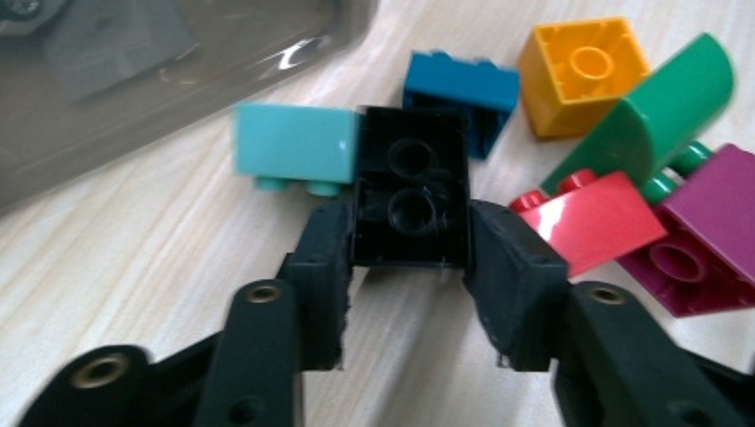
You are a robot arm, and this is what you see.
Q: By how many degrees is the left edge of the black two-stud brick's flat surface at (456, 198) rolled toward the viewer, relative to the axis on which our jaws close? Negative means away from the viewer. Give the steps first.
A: Normal (right, down, forward): (0.01, -0.17, -0.99)
Line between the fingertips: (1.00, 0.00, 0.00)
Result: 1
